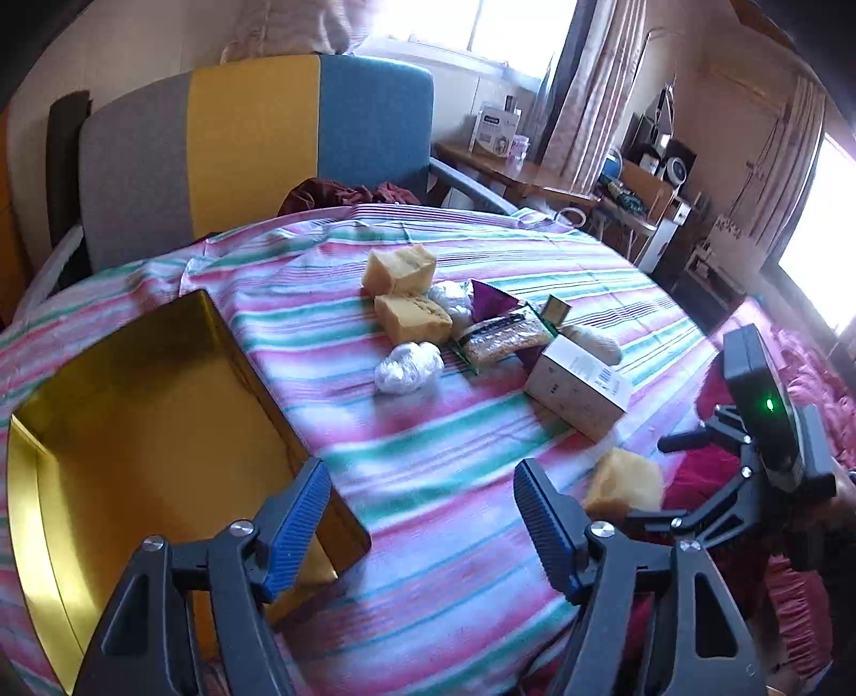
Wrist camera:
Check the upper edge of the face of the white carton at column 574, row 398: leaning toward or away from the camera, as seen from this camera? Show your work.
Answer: Normal (right, down, forward): [-0.61, 0.41, -0.68]
Result: toward the camera
